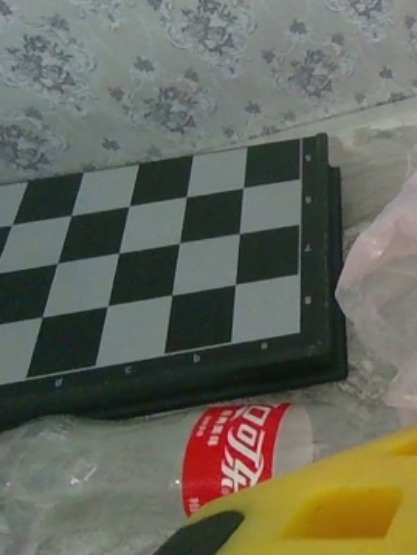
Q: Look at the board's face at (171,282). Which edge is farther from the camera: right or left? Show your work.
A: Normal (right, down, forward): (-0.40, -0.50, -0.77)
Result: left
